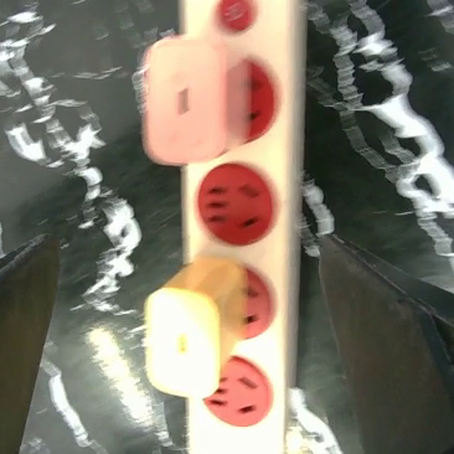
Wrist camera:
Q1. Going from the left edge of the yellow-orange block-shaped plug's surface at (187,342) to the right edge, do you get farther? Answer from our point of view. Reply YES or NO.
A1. NO

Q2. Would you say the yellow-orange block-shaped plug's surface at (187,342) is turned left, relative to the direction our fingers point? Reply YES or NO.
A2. YES

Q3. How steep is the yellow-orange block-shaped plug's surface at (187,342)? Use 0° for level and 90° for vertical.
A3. 3°

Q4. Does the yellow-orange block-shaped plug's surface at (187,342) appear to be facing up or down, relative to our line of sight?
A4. down

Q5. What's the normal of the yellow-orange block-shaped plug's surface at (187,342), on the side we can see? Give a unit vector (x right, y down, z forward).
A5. [-0.23, 0.24, -0.94]

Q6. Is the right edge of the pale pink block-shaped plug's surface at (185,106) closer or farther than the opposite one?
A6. closer

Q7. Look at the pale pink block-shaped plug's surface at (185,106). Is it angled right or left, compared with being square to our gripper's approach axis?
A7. left

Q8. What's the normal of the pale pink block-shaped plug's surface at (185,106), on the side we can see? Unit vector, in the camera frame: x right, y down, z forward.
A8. [-0.22, 0.27, -0.94]

